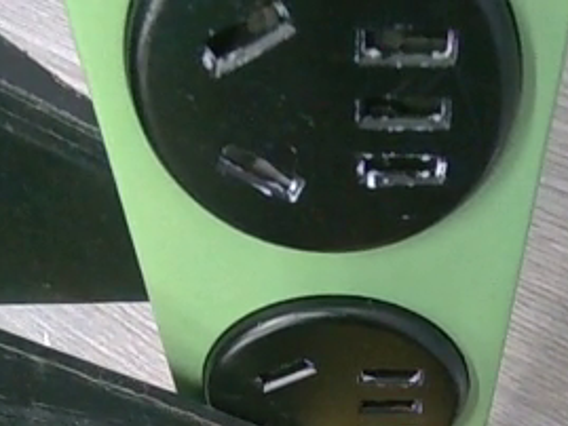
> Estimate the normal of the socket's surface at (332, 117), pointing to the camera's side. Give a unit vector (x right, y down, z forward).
(-0.04, 0.57, -0.82)
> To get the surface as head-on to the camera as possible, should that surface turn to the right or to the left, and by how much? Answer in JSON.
{"turn": "none", "degrees": 0}
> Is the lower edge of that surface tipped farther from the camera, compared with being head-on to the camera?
Yes
